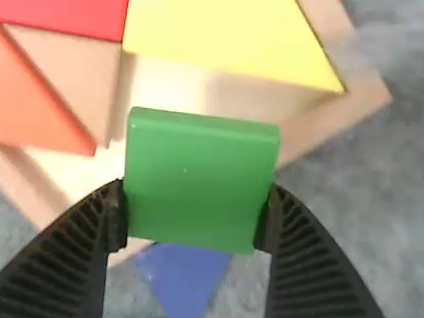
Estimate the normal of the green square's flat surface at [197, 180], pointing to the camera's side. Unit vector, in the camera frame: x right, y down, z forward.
[0.01, 0.47, -0.88]
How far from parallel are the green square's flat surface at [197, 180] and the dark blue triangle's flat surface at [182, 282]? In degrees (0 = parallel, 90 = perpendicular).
4°
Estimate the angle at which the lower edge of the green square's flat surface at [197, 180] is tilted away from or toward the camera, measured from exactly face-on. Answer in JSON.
{"direction": "away", "degrees": 30}
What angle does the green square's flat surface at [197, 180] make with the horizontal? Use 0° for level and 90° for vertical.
4°
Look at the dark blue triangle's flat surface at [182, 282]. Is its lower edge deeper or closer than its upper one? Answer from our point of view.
deeper
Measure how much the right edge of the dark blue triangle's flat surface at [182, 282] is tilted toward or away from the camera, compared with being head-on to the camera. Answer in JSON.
{"direction": "away", "degrees": 1}
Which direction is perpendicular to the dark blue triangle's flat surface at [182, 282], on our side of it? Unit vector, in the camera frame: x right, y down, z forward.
[0.07, 0.44, -0.90]
